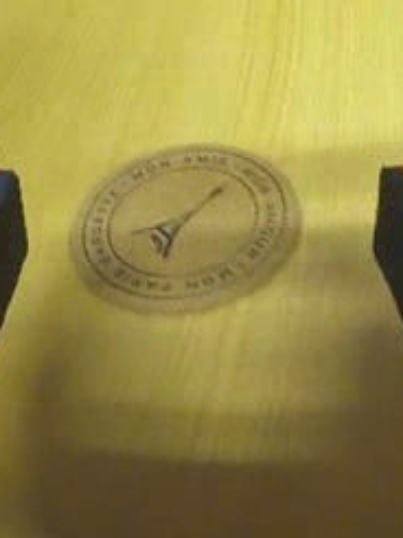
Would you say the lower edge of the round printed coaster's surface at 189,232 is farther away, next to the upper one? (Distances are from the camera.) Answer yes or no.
no
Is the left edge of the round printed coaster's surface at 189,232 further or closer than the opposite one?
further
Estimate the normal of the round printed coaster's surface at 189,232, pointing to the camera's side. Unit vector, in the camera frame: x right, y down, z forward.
(-0.25, -0.45, -0.86)
